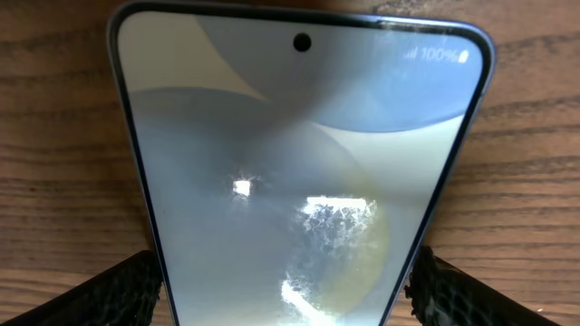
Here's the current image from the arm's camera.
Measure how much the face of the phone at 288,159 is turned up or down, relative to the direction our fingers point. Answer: 5° down
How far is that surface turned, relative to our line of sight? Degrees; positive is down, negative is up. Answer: 30
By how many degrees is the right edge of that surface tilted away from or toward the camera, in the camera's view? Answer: 3° toward the camera
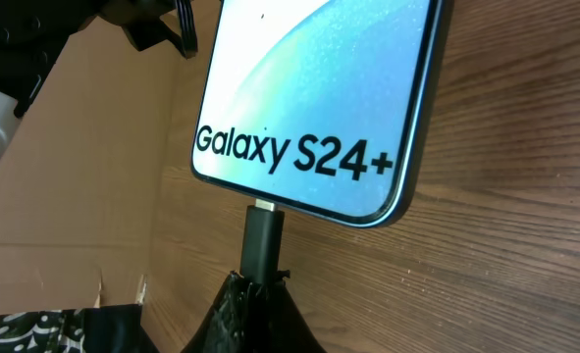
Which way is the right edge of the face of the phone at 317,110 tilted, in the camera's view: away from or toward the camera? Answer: Toward the camera
